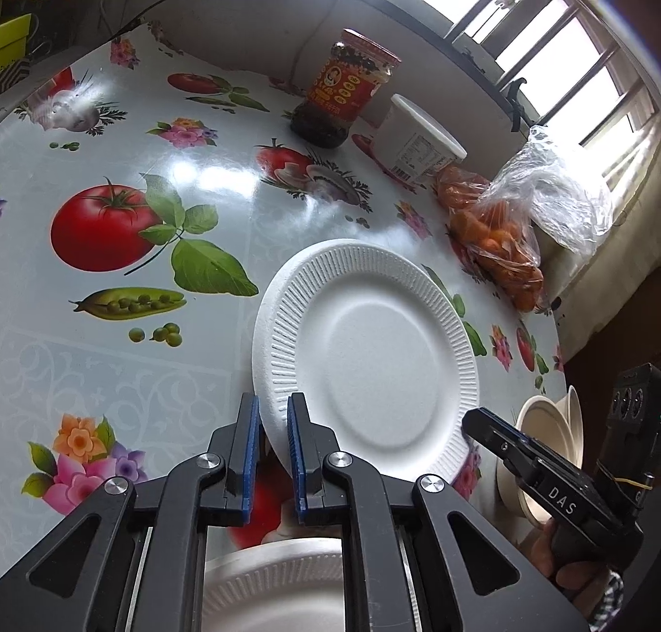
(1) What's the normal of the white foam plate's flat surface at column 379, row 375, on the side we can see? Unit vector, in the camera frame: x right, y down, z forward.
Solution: x=0.52, y=-0.37, z=-0.77
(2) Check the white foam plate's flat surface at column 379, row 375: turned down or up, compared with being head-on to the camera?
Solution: Up.
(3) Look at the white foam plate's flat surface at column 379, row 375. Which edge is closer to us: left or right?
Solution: The left edge.
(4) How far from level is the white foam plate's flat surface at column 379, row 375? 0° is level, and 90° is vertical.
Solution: 4°.
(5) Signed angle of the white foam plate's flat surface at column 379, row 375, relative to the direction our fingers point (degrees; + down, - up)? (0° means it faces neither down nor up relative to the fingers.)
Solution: -37
